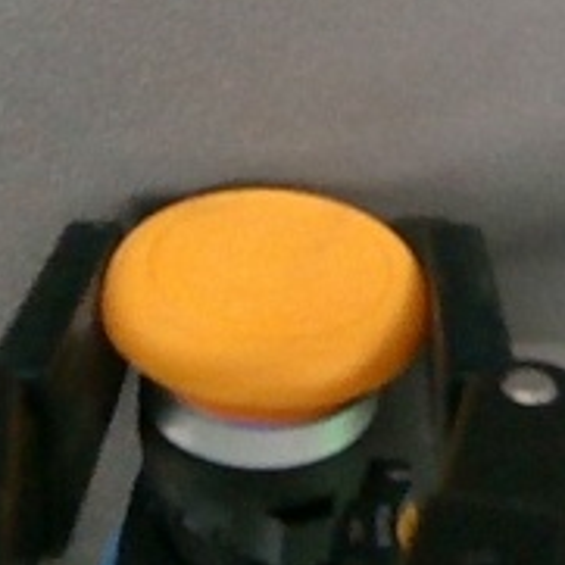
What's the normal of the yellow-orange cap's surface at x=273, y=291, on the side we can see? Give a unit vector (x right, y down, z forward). (-0.01, -0.65, -0.76)
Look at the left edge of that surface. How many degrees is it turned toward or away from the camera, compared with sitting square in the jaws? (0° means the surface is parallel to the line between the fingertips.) 1° toward.
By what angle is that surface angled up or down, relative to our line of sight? 40° up.
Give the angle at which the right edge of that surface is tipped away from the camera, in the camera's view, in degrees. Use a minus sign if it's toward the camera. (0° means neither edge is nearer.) -1
